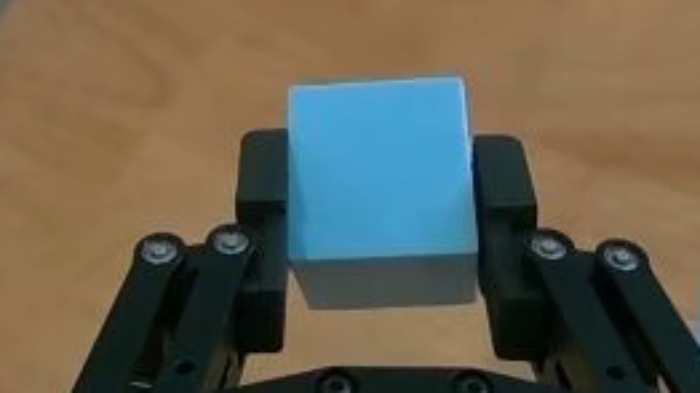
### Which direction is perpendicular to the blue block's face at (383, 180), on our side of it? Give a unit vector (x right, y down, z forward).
x=-0.08, y=-0.34, z=-0.94

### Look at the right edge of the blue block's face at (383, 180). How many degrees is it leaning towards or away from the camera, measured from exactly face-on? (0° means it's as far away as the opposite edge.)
Towards by 3°

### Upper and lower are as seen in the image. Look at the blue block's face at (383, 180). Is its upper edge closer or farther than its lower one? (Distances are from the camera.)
Farther

